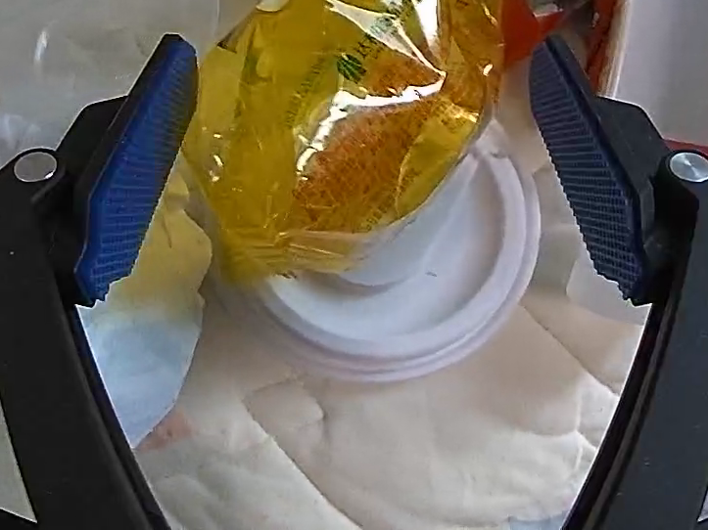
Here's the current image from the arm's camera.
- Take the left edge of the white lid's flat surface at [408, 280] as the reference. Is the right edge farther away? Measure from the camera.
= yes
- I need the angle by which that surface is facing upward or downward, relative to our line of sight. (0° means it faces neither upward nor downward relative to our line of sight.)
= 4 degrees down
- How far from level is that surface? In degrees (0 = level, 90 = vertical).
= 5 degrees
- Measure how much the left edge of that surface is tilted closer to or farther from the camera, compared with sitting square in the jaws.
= 8 degrees closer
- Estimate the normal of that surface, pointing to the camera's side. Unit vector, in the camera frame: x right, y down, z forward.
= x=0.13, y=0.04, z=-0.99
